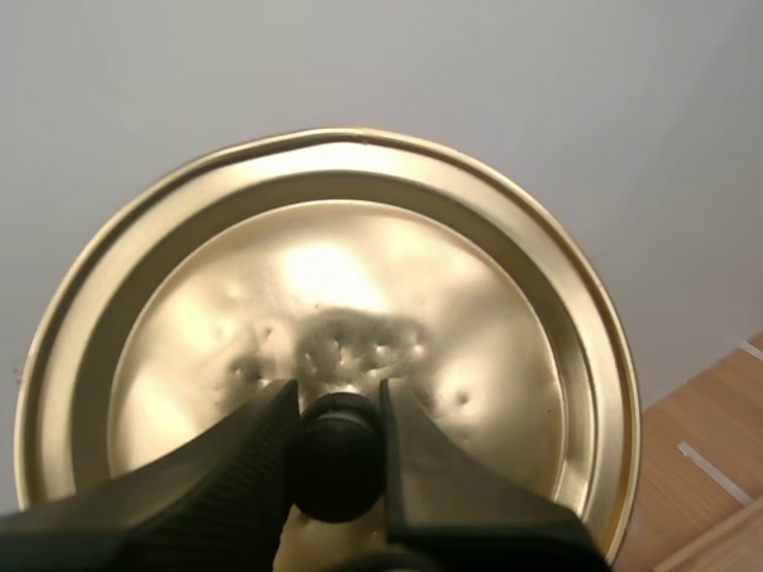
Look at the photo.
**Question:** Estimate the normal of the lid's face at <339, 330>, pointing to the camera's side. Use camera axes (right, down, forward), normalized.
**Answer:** x=0.02, y=-0.05, z=-1.00

